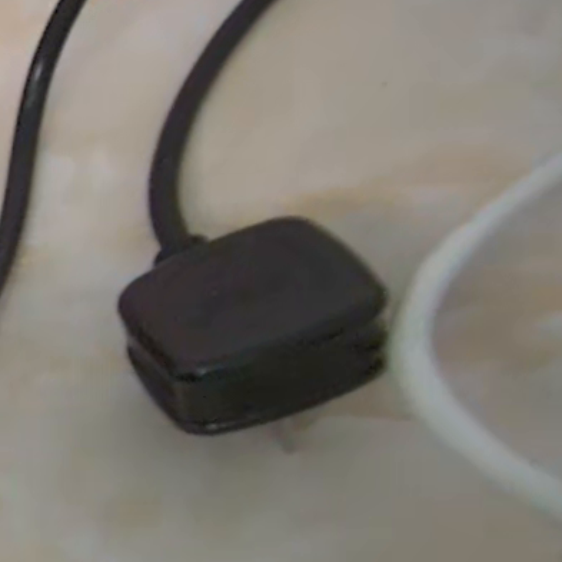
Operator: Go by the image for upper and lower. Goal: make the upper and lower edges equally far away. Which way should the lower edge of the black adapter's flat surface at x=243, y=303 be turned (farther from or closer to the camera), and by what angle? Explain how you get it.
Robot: Normal (right, down, forward): [-0.12, -0.69, -0.71]
Result: turn it farther from the camera by 43 degrees
